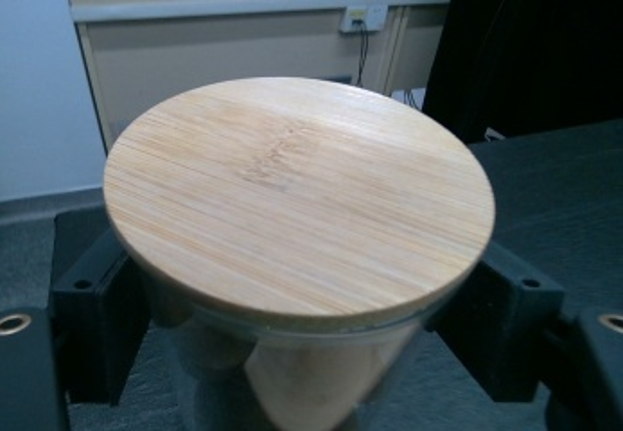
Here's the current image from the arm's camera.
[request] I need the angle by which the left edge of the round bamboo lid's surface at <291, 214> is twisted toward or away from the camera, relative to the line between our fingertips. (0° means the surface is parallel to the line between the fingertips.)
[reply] 0 degrees.
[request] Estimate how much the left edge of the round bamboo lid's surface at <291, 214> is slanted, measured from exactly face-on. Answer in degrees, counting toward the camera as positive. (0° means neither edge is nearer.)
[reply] 8
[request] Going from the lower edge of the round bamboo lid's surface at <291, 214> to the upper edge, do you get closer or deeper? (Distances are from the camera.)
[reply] Deeper.
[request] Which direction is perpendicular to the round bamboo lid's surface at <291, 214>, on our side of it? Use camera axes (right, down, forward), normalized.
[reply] (0.13, -0.70, -0.70)
